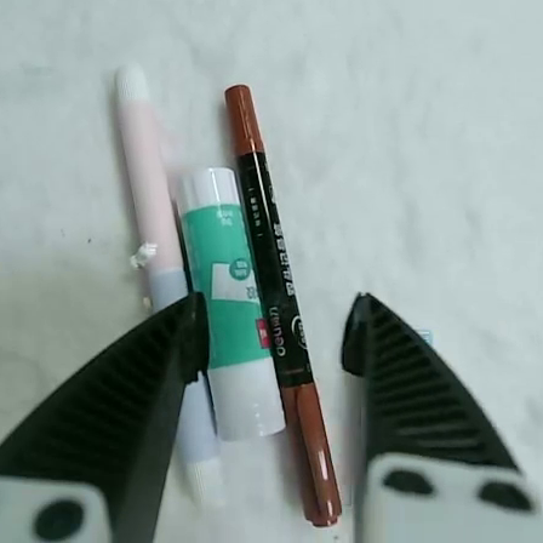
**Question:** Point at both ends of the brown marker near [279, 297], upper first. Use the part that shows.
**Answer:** [235, 85] and [327, 526]

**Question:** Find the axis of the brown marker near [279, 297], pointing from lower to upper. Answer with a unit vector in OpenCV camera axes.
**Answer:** x=-0.20, y=-0.97, z=0.13

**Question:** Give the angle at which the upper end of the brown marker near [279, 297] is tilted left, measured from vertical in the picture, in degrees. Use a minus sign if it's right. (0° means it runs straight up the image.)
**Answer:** 12

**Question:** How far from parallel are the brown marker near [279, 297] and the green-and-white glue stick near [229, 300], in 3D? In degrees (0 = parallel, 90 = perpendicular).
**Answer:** 2 degrees

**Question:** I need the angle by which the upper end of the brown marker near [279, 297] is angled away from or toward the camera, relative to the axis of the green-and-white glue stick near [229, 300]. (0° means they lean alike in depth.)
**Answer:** away from the camera by 2 degrees

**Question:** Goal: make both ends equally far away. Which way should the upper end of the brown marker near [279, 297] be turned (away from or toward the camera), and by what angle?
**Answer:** turn it toward the camera by 6 degrees

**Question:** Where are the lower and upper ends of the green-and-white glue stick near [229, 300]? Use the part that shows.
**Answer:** [254, 437] and [204, 168]

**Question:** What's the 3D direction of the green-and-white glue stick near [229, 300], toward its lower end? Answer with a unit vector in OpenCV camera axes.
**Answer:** x=0.19, y=0.98, z=-0.10

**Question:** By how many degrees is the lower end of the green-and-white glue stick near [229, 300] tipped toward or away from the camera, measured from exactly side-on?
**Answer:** toward the camera by 4 degrees

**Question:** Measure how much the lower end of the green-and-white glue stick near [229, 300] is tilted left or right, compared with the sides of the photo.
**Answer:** right by 11 degrees

